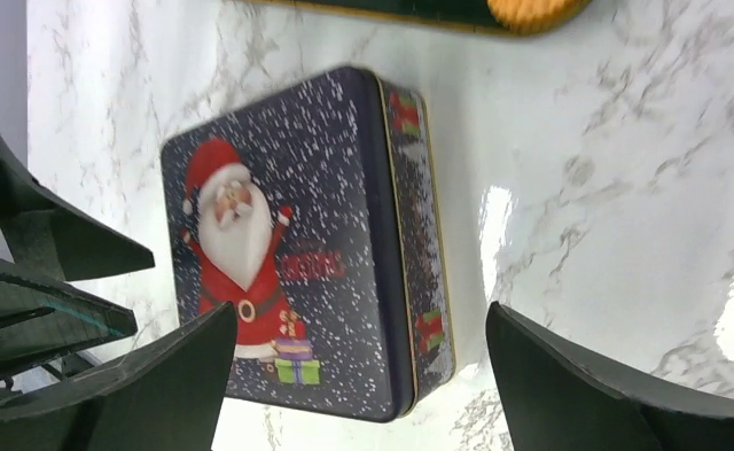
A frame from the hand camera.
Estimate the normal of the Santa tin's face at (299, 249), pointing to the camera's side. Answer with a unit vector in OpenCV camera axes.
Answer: x=-0.57, y=0.03, z=-0.82
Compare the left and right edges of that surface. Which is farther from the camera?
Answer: the left edge
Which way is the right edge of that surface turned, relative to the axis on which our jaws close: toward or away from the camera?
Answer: toward the camera
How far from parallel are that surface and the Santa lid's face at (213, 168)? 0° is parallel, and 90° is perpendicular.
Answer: 2°
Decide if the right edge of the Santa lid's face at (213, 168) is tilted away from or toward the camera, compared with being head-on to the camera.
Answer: toward the camera
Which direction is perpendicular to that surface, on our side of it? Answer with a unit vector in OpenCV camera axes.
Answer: x=-0.59, y=0.02, z=-0.81
